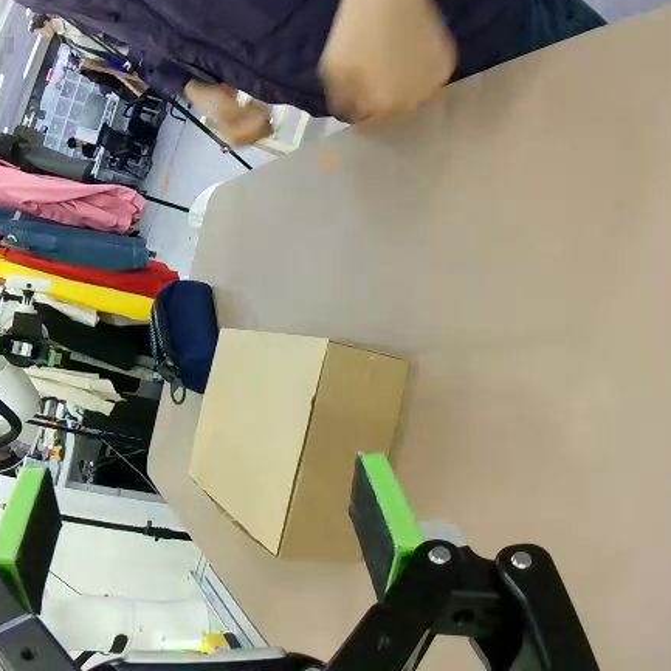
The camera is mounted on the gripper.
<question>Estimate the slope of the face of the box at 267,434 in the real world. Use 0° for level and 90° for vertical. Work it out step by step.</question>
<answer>Normal (right, down, forward): [-0.83, -0.21, -0.52]
Up: [-0.82, -0.21, -0.53]
Result: 0°</answer>
